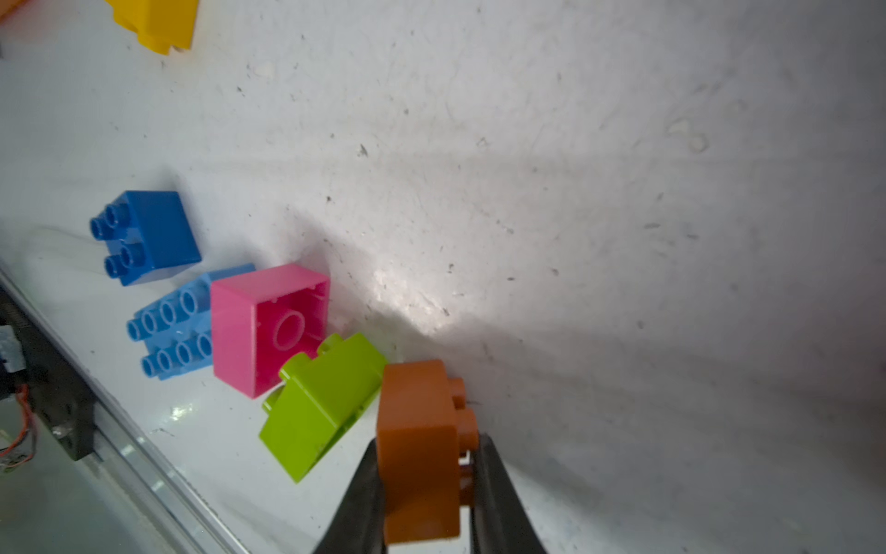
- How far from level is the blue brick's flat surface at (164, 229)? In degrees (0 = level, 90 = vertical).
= 87°.
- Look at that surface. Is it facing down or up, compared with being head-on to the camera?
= Up.
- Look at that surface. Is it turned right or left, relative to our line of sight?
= Right.
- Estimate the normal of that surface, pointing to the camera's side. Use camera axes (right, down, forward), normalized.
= [0.87, -0.22, -0.44]
